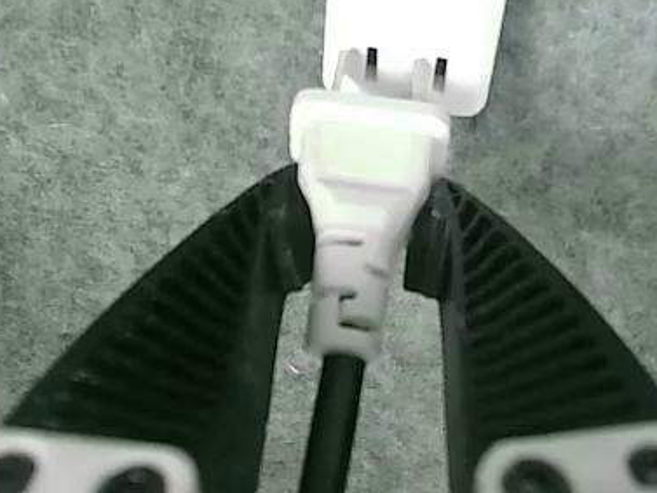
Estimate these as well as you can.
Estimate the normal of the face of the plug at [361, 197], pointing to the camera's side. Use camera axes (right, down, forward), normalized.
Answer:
x=-0.09, y=0.00, z=-1.00
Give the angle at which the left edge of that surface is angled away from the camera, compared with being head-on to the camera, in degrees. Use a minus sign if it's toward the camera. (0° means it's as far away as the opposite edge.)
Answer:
3
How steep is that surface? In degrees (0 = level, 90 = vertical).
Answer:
44°
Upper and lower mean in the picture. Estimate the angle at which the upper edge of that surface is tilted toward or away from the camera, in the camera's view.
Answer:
away from the camera by 4°
